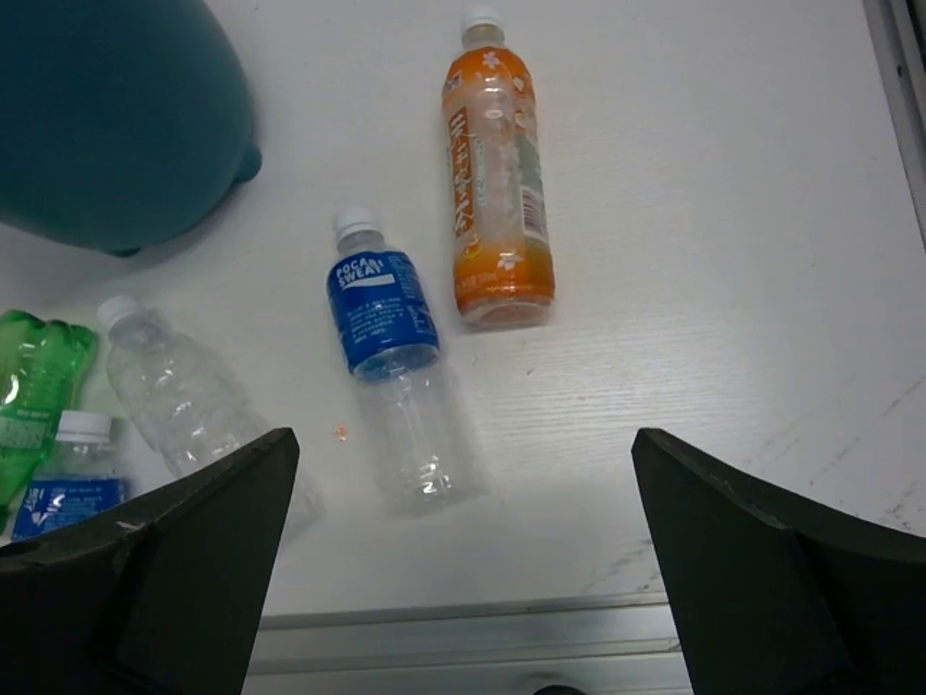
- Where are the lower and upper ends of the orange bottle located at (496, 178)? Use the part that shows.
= (508, 326) and (483, 7)
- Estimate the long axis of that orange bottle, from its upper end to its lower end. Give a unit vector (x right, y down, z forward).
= [0.06, 0.98, -0.21]
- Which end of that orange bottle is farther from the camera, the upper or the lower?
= Upper.
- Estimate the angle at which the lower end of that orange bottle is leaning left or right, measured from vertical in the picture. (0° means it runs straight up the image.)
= Right by 4 degrees.
